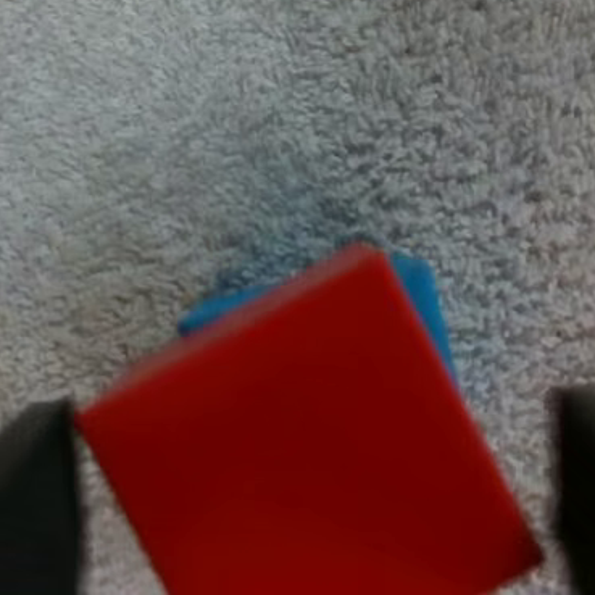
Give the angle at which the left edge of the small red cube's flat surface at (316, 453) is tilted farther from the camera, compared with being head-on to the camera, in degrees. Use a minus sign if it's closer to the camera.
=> -5
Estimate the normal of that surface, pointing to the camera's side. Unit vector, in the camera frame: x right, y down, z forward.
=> (0.07, 0.04, -1.00)
